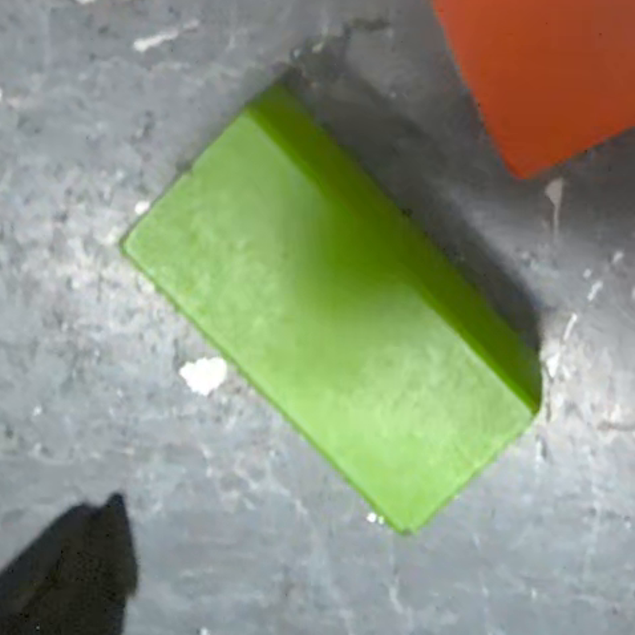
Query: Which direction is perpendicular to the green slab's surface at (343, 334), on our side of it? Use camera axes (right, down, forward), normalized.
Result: [-0.23, 0.41, -0.88]
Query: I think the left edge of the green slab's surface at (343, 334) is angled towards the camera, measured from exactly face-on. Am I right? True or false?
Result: false
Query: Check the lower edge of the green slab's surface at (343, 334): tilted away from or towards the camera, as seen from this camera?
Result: away
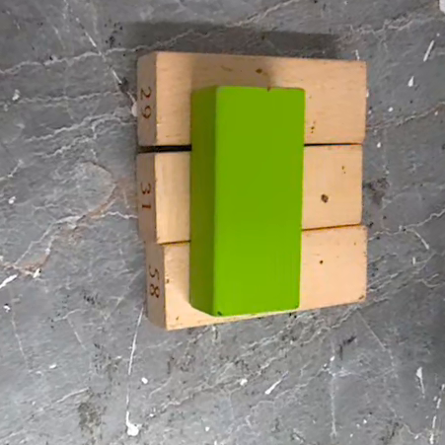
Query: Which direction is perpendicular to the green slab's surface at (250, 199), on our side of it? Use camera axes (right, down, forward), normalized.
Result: [0.50, 0.07, -0.86]
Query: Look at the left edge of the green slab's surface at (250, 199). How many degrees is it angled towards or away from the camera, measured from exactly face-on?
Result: towards by 32°
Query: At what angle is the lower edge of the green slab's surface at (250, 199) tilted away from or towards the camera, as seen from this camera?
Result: away by 3°
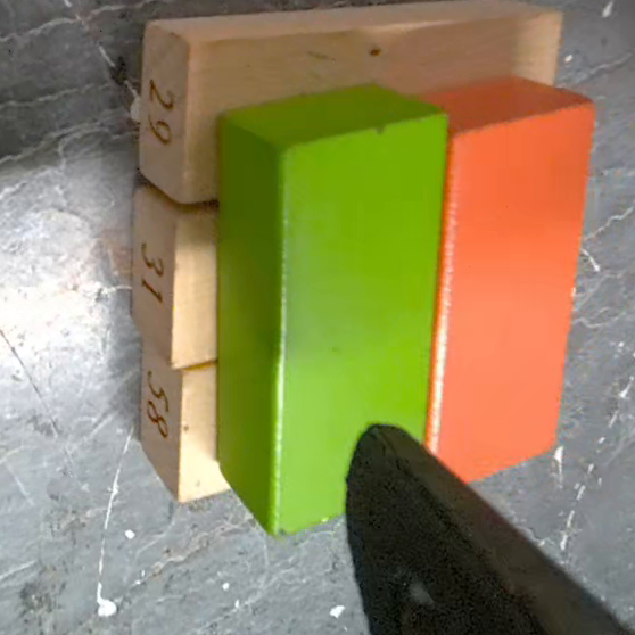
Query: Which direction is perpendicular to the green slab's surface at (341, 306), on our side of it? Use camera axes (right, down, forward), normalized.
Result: [0.61, 0.45, -0.65]
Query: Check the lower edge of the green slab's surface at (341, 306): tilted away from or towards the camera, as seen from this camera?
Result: away
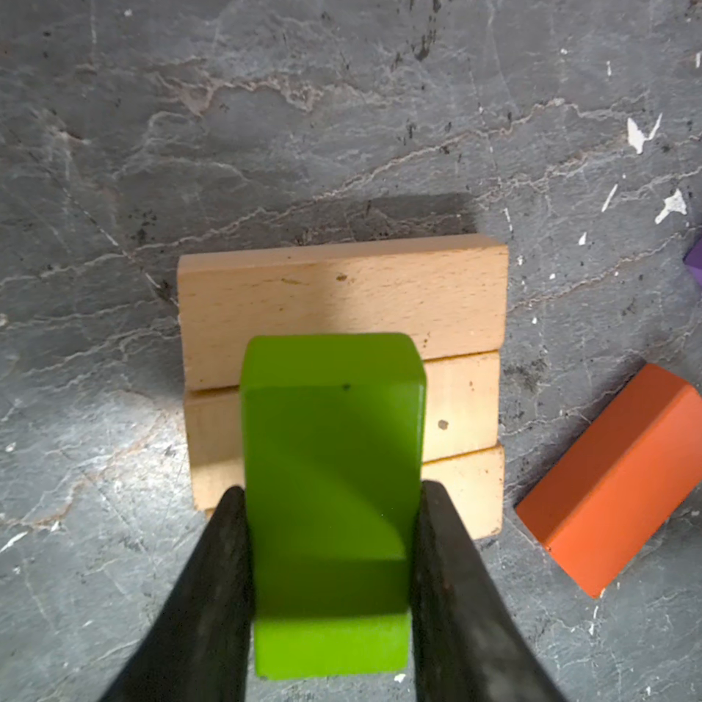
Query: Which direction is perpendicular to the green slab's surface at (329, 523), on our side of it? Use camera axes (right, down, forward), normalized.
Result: [0.08, 0.46, -0.88]
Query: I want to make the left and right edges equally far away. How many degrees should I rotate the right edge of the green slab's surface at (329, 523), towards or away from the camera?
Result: turn it towards the camera by 3°
